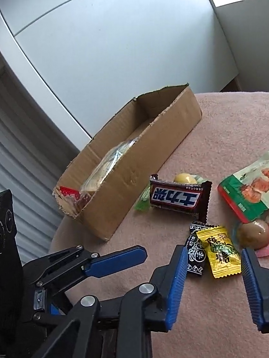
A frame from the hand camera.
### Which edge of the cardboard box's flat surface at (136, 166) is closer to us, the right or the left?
the left edge

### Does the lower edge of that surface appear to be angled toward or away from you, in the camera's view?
away from me

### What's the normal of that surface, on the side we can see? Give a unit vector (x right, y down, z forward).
[0.61, 0.26, -0.75]

